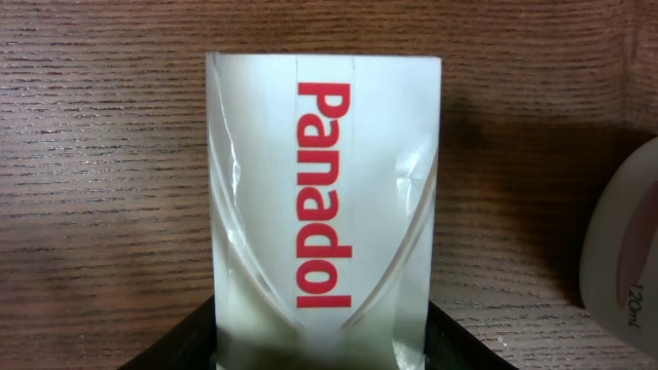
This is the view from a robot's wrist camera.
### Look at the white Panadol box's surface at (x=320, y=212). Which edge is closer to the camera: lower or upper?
The upper edge.

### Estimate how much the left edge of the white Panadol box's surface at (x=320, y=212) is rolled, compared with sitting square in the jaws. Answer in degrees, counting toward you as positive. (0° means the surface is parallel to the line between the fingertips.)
4

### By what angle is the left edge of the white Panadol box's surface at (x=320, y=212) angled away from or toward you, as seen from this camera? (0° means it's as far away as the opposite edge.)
2° toward me.

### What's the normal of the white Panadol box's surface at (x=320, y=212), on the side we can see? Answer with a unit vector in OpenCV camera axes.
(0.07, 0.10, -0.99)

